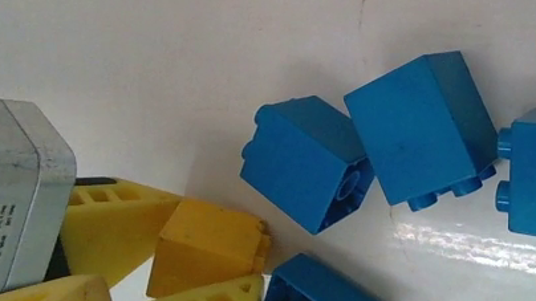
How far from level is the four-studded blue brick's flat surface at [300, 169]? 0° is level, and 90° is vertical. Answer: 0°
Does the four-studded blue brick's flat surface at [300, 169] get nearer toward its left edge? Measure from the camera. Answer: nope
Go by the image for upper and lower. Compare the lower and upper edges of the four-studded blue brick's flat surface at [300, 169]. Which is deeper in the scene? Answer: the lower edge
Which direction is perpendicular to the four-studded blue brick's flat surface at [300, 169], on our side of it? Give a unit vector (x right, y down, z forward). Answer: x=-0.63, y=0.21, z=-0.75
